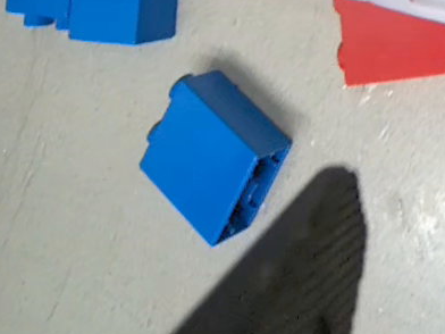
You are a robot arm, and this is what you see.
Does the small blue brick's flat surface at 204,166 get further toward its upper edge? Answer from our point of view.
no
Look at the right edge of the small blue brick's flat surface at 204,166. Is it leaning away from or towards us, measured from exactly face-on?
towards
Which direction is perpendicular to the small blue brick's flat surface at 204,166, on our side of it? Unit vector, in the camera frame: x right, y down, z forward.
[-0.68, 0.21, -0.70]
